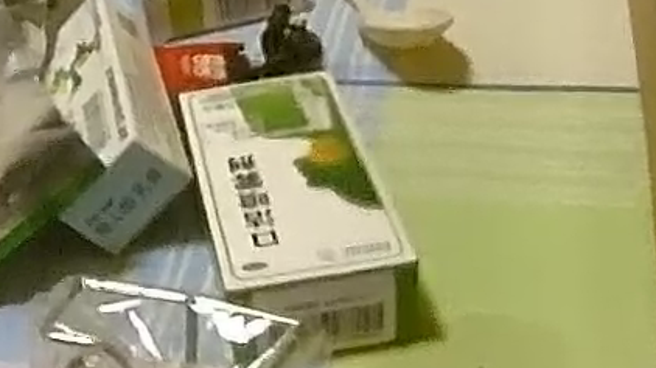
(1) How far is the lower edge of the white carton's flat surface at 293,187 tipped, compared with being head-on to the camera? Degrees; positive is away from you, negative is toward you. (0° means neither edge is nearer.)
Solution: -55
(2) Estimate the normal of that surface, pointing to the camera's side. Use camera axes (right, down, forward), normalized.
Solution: [-0.04, -0.82, -0.57]
